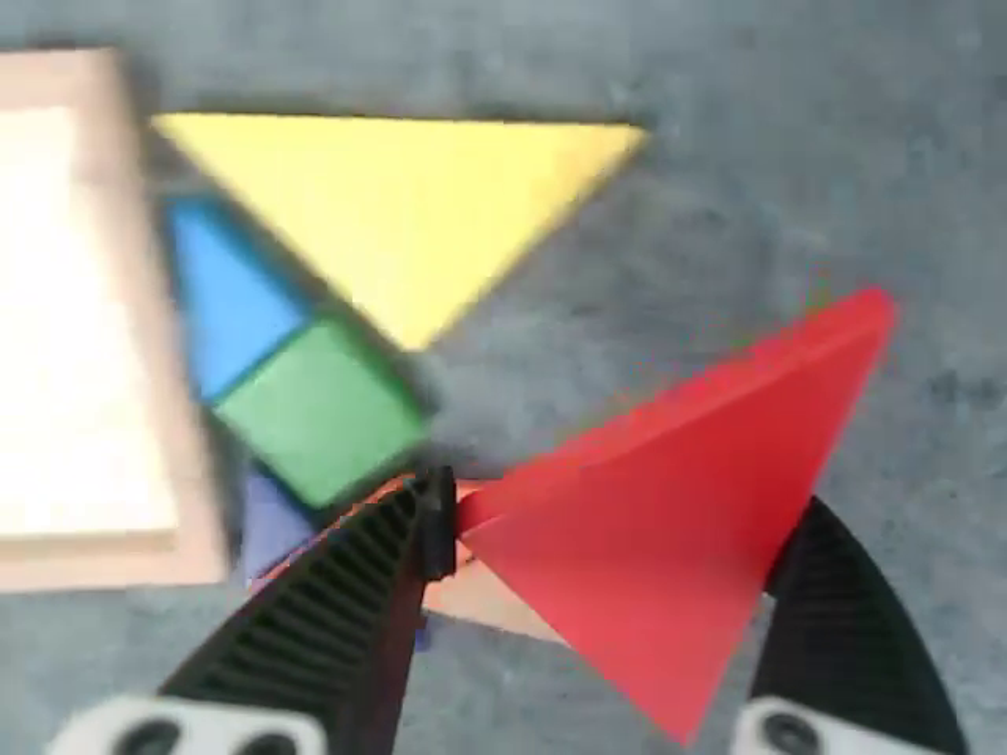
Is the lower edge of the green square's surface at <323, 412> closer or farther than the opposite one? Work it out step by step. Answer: Normal (right, down, forward): x=-0.02, y=0.40, z=-0.92
Result: farther
